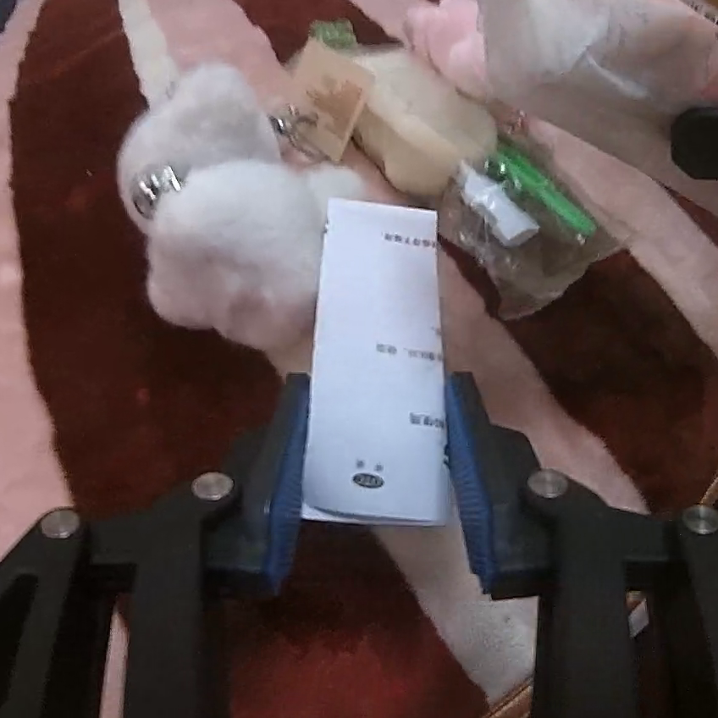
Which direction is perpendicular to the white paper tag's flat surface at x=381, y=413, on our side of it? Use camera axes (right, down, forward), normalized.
(0.14, -0.53, -0.84)
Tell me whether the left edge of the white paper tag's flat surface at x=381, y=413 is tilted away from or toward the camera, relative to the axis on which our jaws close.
toward the camera
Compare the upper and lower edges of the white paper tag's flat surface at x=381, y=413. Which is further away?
the upper edge
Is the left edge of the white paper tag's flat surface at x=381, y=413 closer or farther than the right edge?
closer
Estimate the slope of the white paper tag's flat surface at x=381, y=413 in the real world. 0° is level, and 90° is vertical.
4°
